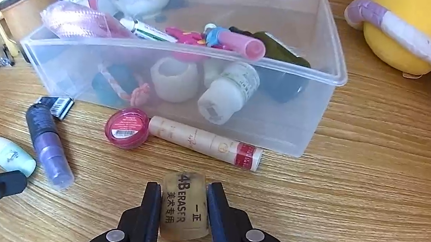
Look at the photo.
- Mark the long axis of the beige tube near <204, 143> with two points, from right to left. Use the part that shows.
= <259, 163> and <148, 123>
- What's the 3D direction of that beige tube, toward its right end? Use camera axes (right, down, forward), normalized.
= (0.91, 0.29, -0.30)
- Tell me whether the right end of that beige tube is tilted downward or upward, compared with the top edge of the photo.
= down
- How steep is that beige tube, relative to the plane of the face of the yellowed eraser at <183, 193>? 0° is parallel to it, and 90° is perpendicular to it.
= 9 deg
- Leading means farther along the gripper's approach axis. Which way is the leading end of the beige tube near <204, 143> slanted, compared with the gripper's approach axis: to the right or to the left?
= left
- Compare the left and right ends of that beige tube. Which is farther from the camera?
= left
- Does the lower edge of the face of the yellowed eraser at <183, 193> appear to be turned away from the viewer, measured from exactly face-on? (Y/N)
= N
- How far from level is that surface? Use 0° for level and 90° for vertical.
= 15 deg
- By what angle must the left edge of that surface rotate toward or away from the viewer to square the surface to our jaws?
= turn it away from the viewer by 6 deg
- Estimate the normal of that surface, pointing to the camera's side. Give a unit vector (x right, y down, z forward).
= (0.20, -0.74, -0.64)
